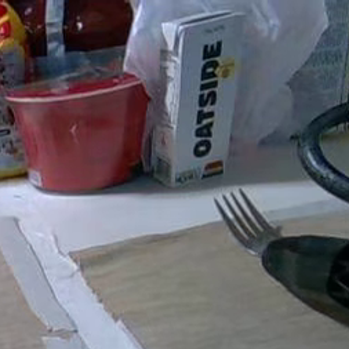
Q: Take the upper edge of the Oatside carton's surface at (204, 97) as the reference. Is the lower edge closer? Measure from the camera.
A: no
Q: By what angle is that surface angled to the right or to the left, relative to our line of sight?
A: to the right by 32°
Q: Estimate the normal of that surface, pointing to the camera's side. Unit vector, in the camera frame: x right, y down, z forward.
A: x=0.48, y=0.33, z=-0.81
